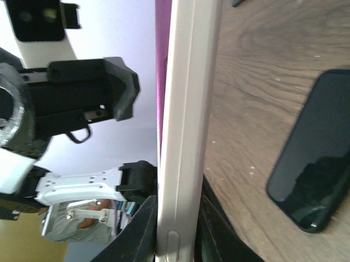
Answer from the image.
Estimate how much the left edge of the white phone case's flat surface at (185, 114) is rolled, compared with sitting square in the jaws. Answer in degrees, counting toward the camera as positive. 0
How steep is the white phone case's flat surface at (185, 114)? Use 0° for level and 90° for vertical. 77 degrees
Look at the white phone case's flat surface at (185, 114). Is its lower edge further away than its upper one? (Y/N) Y
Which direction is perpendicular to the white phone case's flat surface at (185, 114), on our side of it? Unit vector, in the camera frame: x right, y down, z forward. [-0.02, 0.23, -0.97]
